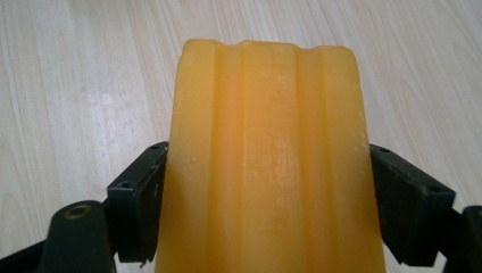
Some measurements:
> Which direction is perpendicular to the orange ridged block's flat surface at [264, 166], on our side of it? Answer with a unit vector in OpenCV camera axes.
(0.02, -0.25, -0.97)
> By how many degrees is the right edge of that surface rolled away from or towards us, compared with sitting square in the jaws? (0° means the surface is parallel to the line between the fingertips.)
0 deg
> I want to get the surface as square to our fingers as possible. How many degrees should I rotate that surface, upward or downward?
turn it downward by 32 deg
